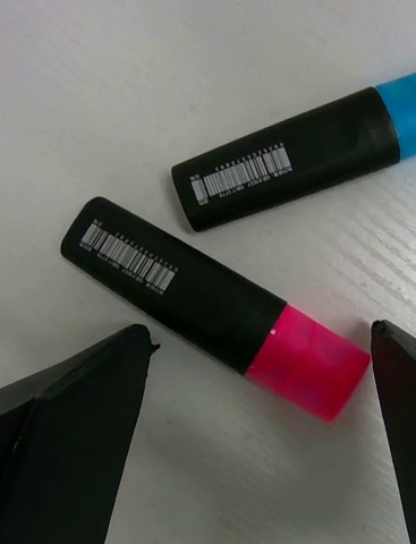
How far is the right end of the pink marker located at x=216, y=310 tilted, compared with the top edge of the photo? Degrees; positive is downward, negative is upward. 32
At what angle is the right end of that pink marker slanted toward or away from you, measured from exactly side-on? toward by 7 deg
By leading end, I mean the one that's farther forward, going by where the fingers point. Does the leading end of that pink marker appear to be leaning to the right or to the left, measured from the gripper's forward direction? left
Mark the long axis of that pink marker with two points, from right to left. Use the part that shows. x=352, y=396 and x=74, y=220
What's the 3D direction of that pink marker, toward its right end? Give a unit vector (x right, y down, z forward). x=0.83, y=0.53, z=-0.16
